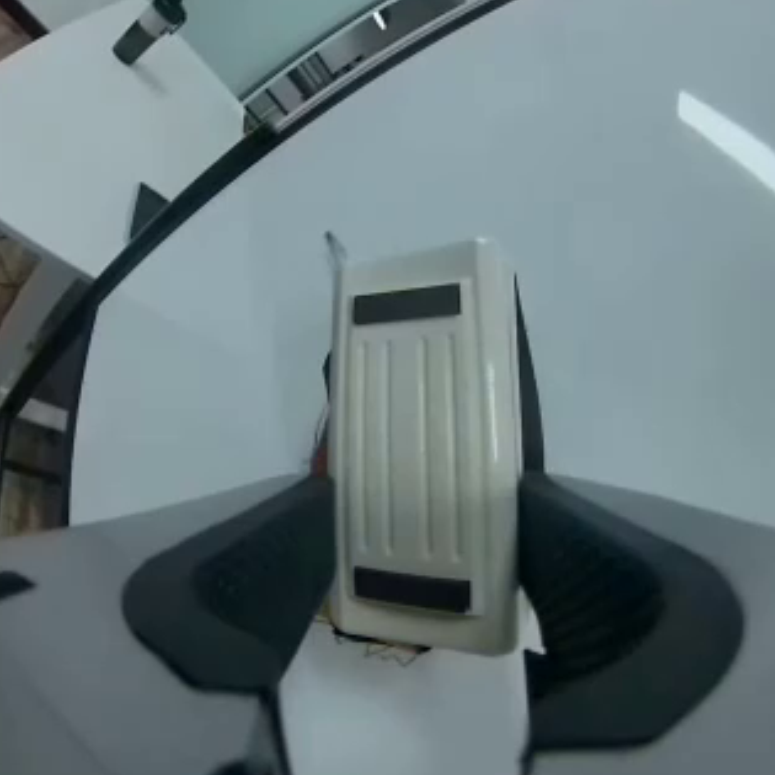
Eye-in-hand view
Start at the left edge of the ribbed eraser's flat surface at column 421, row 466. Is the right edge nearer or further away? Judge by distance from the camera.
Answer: nearer
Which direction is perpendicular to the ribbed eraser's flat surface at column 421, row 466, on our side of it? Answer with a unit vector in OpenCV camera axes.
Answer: x=-0.35, y=-0.07, z=-0.93
